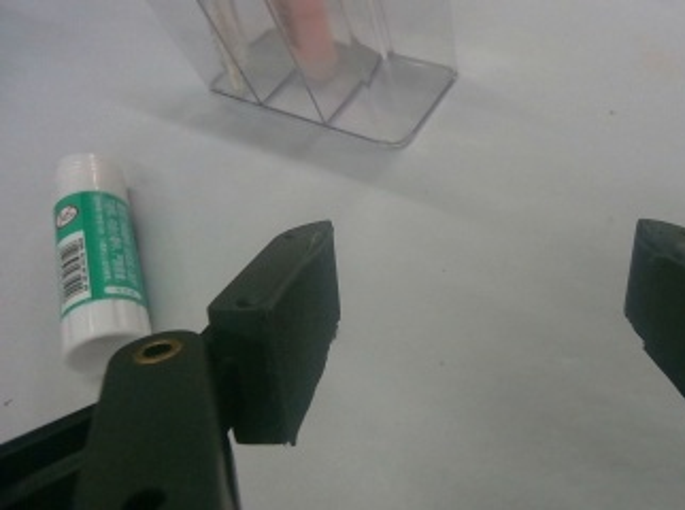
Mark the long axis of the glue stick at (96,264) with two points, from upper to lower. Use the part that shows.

(86,153) and (106,373)

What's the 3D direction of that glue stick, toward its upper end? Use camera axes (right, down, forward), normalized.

[-0.32, -0.76, 0.57]

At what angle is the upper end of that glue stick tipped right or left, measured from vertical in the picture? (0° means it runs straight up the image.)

5 deg left

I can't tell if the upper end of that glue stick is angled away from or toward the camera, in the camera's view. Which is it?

away

